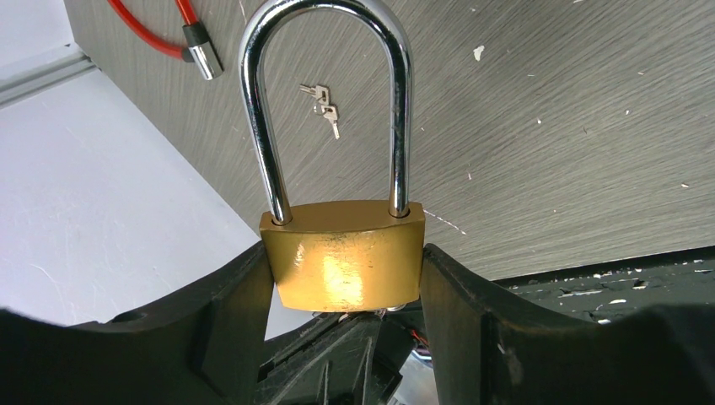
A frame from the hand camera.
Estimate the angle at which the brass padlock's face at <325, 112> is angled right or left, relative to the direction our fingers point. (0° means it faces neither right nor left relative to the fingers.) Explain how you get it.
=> Normal (right, down, forward): (-0.58, 0.60, -0.55)
Fingers: (-0.01, -0.76, 0.65)
Result: 36 degrees left.
